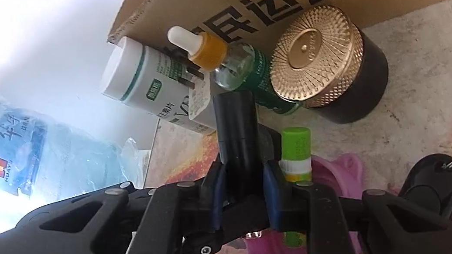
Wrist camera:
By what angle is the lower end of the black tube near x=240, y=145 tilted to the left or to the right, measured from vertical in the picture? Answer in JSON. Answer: {"direction": "right", "degrees": 7}
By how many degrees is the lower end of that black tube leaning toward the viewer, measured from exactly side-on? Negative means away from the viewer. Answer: 2
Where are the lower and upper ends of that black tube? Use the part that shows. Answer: x=247, y=199 and x=233, y=91
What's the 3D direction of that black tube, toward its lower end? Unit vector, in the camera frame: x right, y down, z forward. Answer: (0.12, 0.99, -0.10)
